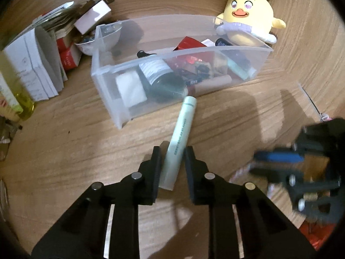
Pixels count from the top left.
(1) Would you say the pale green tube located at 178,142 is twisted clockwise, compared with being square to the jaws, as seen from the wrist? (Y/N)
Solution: Y
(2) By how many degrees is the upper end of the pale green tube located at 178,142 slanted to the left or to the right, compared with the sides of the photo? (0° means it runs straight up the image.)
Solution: 17 degrees right
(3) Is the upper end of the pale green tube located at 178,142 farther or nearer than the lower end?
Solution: Farther
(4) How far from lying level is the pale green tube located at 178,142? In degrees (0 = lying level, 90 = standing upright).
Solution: 4 degrees
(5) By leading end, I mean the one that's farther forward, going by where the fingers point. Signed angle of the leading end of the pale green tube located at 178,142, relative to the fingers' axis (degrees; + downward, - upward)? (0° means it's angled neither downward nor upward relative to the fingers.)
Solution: -43
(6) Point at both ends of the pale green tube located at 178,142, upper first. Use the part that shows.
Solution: 191,96 and 163,188
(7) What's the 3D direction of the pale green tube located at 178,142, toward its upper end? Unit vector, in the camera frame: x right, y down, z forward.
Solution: [0.29, -0.86, 0.42]
